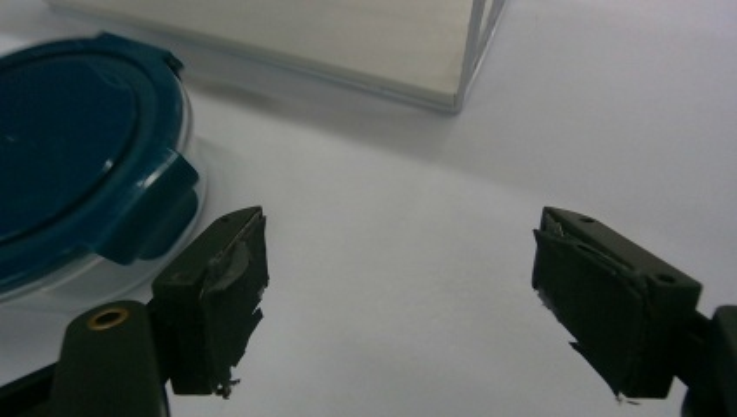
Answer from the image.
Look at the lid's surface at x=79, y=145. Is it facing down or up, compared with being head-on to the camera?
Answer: up
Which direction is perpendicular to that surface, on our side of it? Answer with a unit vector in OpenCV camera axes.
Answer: x=-0.05, y=-0.48, z=-0.88
